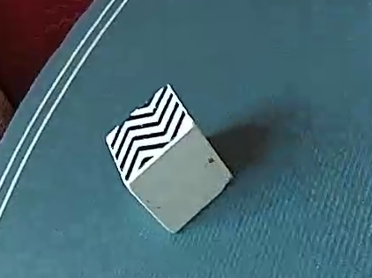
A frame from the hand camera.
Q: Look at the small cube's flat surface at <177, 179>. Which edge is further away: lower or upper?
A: the lower edge
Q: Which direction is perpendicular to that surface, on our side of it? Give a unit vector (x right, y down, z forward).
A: x=0.33, y=0.50, z=-0.80
